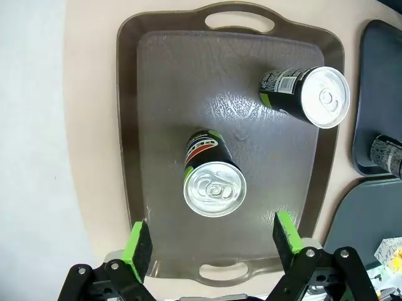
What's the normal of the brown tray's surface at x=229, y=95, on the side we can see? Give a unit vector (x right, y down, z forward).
x=0.05, y=0.31, z=-0.95

